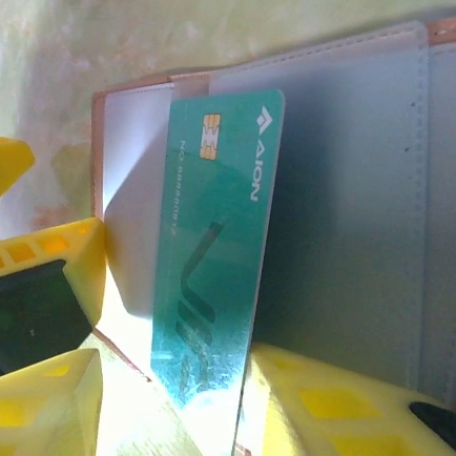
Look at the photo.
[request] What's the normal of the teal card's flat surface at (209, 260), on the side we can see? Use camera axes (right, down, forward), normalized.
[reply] [-0.77, 0.02, -0.63]
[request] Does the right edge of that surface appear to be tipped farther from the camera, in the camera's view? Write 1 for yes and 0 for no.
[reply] 0
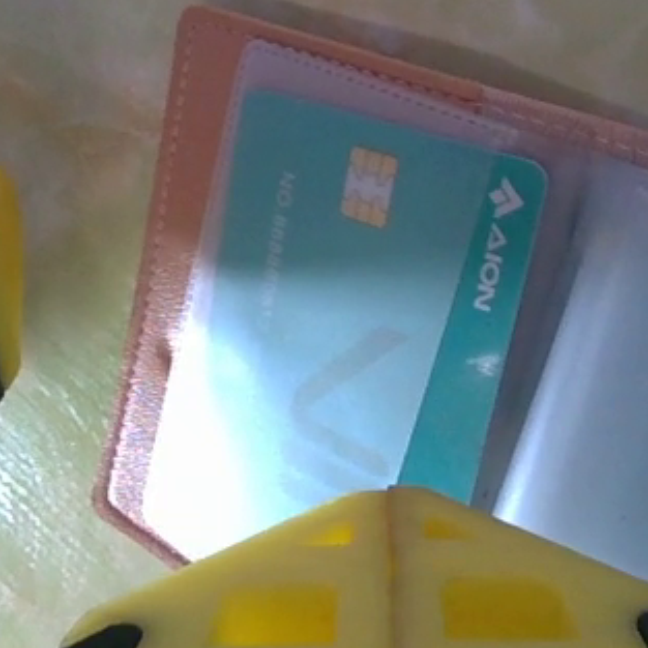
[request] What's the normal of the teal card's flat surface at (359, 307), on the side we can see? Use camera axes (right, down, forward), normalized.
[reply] [-0.56, 0.19, -0.80]
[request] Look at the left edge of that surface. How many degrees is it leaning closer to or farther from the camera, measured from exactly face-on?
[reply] Farther by 32 degrees
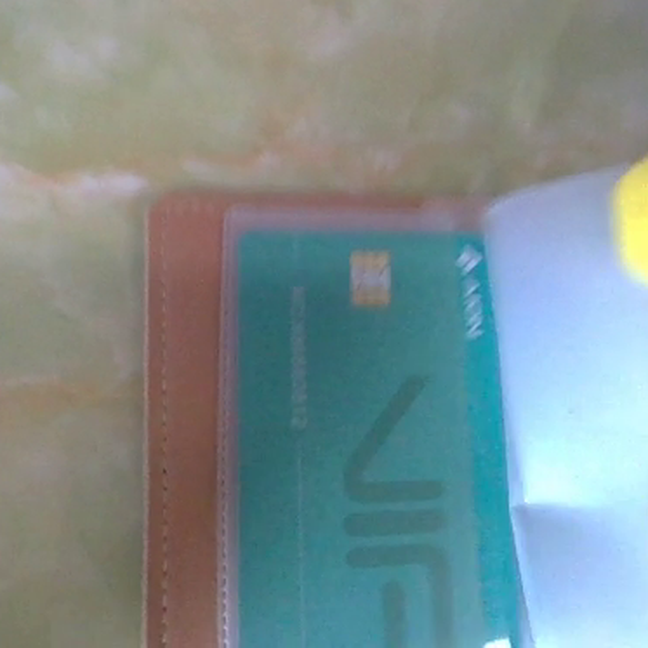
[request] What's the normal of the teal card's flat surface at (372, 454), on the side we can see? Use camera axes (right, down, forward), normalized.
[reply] [0.17, -0.14, -0.98]
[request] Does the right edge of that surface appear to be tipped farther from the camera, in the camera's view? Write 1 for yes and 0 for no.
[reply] 1
